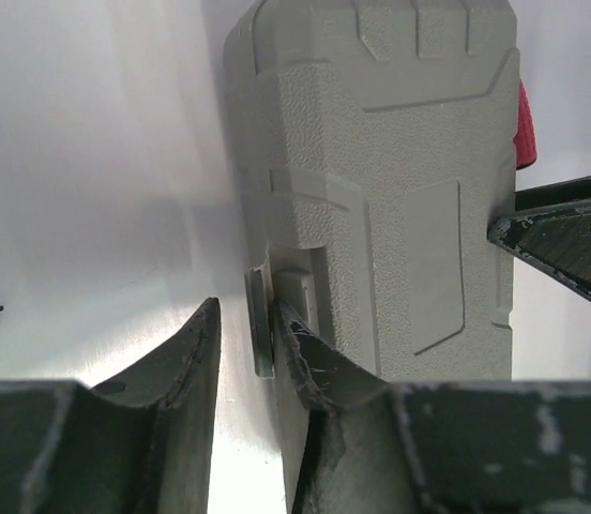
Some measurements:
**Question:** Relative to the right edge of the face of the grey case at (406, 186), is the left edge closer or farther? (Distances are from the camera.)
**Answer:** Closer.

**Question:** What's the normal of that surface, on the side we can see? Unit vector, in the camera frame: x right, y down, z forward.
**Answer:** [0.56, 0.12, -0.82]

